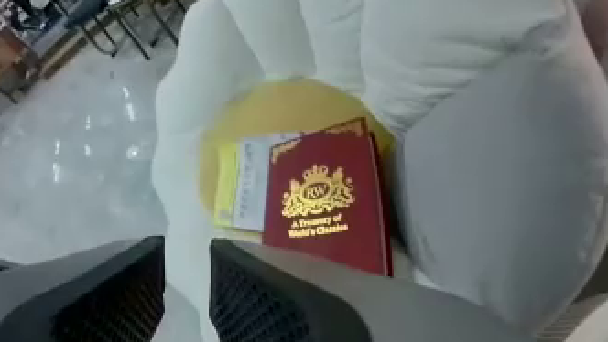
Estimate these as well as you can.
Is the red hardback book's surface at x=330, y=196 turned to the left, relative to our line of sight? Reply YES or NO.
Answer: YES
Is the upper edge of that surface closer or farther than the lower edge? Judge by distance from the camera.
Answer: farther
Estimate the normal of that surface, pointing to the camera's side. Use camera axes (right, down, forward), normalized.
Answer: [-0.47, -0.39, -0.79]
